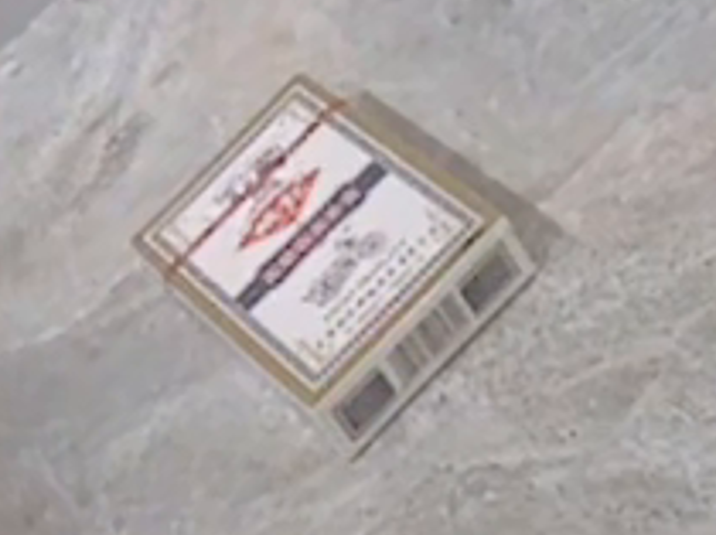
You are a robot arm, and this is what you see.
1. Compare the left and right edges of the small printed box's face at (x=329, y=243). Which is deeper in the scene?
The left edge.
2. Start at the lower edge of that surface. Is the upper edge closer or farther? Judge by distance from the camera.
Farther.
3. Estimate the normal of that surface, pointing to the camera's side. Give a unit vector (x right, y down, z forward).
x=-0.45, y=-0.60, z=-0.66
